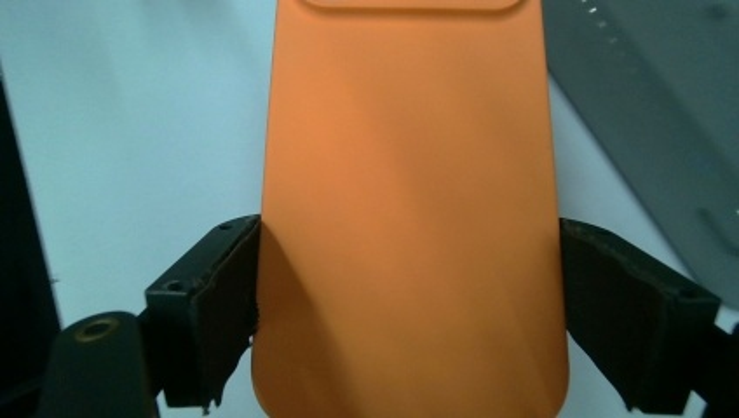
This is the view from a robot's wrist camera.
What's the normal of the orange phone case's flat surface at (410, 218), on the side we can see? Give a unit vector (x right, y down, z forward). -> x=-0.02, y=-0.19, z=-0.98
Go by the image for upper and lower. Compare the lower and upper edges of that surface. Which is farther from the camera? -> Upper.
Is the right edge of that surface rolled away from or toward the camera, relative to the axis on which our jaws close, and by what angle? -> 1° toward.
